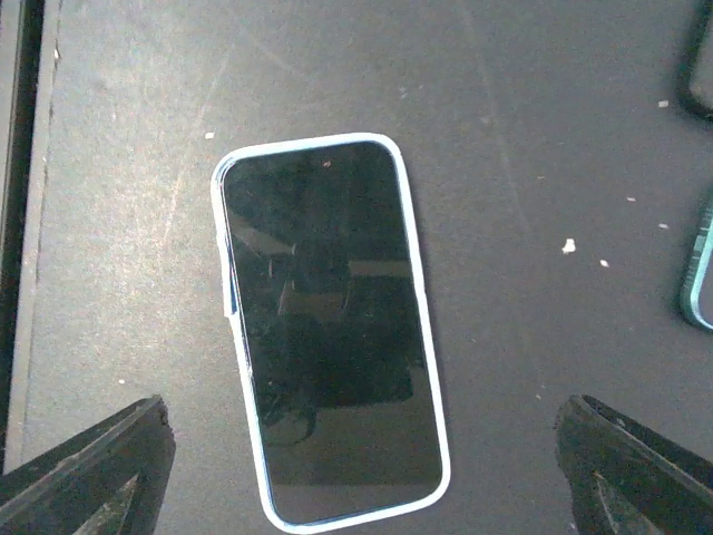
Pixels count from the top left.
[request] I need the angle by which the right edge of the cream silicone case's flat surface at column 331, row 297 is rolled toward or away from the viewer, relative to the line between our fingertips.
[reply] Away by 8°.
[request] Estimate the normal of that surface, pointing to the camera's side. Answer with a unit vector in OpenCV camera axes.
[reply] (0.12, -0.01, -0.99)
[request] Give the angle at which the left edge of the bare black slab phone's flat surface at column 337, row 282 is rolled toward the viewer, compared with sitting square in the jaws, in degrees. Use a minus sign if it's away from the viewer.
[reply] 8
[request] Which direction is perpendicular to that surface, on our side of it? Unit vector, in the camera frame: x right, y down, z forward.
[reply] (0.12, -0.02, -0.99)
